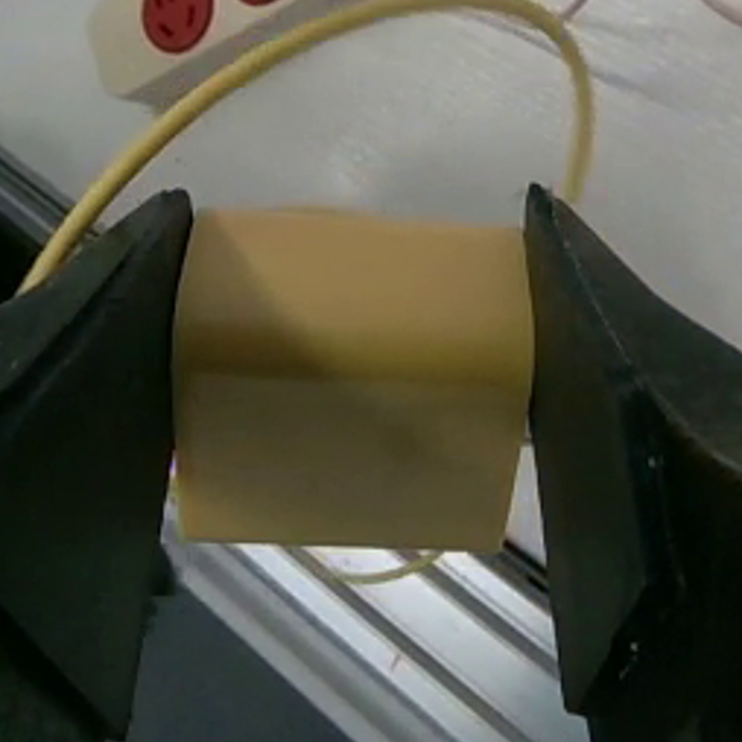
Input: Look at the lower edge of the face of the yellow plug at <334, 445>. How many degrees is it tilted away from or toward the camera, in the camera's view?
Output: 47° away
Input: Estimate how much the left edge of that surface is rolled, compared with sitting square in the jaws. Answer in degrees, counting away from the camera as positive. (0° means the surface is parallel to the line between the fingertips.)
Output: -2
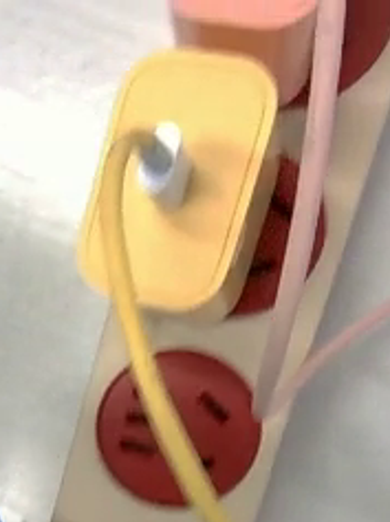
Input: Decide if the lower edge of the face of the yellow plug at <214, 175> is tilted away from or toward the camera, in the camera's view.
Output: toward
